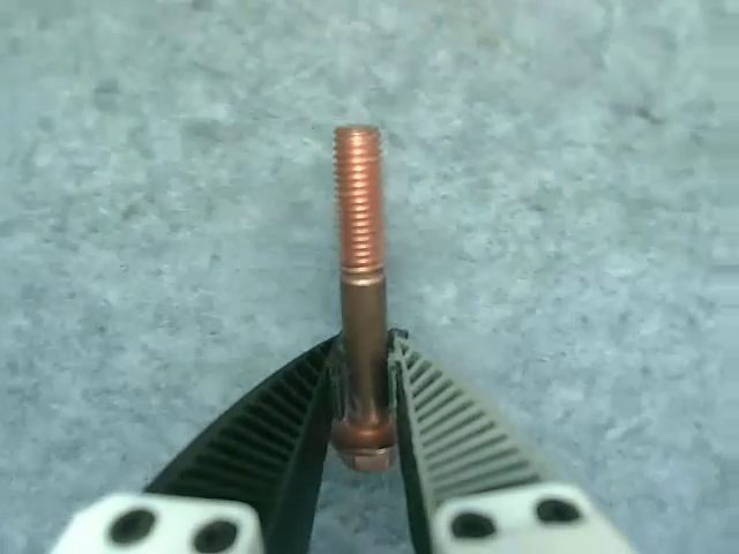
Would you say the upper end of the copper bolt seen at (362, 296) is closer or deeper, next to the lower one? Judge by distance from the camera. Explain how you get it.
Ends: upper (358, 126); lower (365, 470)
Axis, lower to upper (right, down, forward): (-0.01, -0.92, -0.39)
Result: Closer.

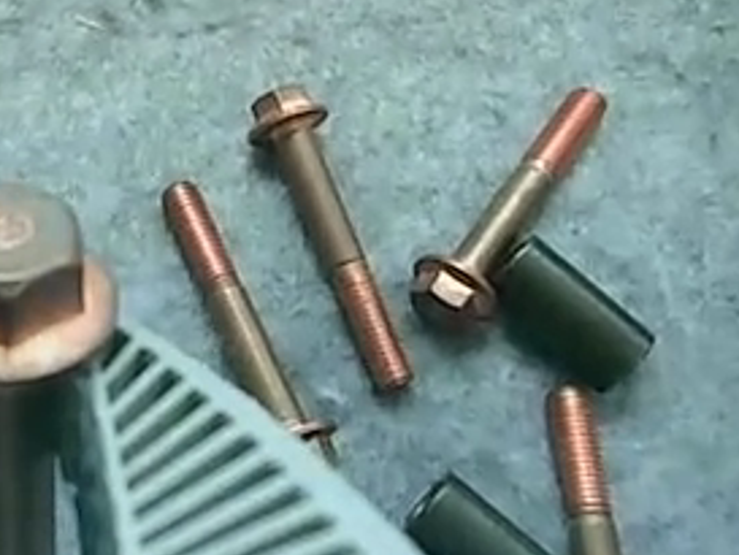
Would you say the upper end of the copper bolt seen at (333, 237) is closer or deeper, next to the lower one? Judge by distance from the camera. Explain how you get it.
Ends: upper (271, 90); lower (398, 390)
Axis, lower to upper (right, down, forward): (-0.37, -0.92, 0.14)
Result: Deeper.

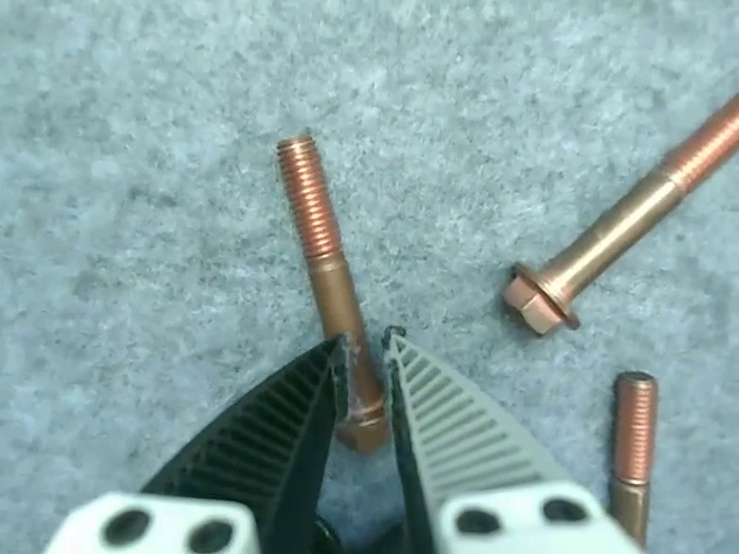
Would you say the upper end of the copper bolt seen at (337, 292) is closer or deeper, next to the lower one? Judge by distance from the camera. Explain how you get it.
Ends: upper (290, 138); lower (383, 447)
Axis, lower to upper (right, down, forward): (-0.27, -0.94, -0.19)
Result: Closer.

